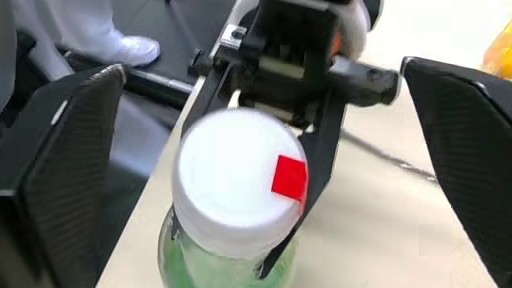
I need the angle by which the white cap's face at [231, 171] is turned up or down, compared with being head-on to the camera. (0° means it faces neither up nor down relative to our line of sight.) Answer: 20 deg up
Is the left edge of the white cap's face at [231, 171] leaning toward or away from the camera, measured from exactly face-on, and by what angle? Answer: 3 deg toward
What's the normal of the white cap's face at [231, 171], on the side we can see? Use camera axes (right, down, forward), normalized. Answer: (0.11, -0.40, -0.91)
